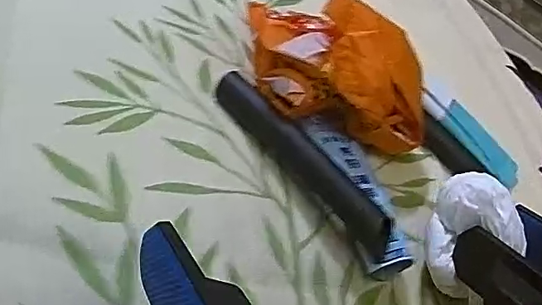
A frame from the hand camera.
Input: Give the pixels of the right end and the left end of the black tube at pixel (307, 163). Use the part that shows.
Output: (390, 248) and (217, 83)
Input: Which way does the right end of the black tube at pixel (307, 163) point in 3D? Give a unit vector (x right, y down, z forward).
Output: [0.68, 0.61, -0.42]
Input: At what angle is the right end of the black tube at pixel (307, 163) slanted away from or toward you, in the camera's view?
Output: 22° toward.
